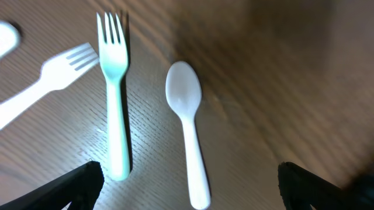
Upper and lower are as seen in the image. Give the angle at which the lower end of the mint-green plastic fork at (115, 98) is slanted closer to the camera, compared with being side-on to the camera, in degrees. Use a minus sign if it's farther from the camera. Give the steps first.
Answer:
Ends: lower (119, 180); upper (111, 13)
Axis, upper to lower (right, down, forward): (-0.02, 0.98, 0.17)
Result: -9
